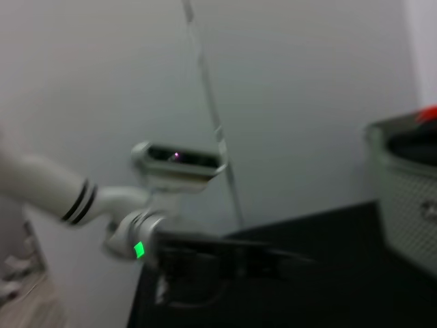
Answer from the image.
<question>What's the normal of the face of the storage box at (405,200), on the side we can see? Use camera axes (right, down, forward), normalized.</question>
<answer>x=-0.95, y=0.30, z=-0.11</answer>
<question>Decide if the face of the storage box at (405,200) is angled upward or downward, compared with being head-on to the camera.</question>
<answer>Down.</answer>
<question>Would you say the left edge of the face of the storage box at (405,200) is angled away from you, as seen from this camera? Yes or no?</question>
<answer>Yes.</answer>
